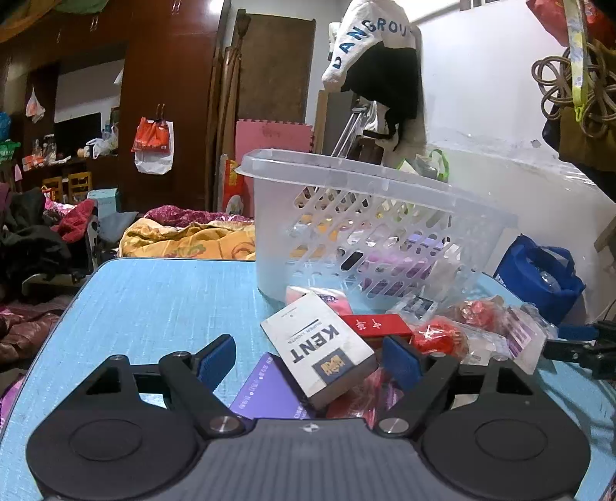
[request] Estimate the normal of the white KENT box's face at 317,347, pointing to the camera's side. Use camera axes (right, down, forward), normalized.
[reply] (-0.20, -0.79, -0.58)
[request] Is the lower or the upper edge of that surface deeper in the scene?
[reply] upper
